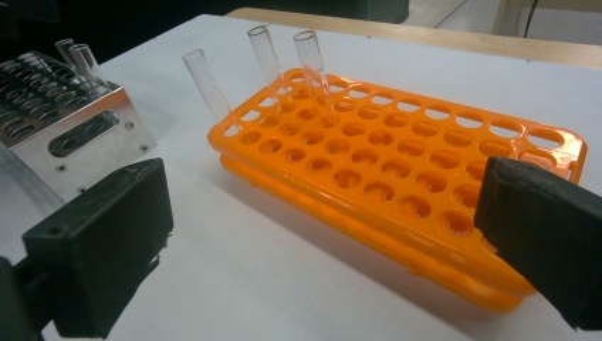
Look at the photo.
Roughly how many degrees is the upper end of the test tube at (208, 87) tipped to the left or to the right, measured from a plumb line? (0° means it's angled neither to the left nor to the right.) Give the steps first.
Ends: upper (190, 52); lower (225, 119)
Axis, lower to upper (right, down, forward): x=-0.24, y=-0.67, z=-0.70
Up: x=-0.15, y=-0.69, z=-0.70
Result: Left by 5°.
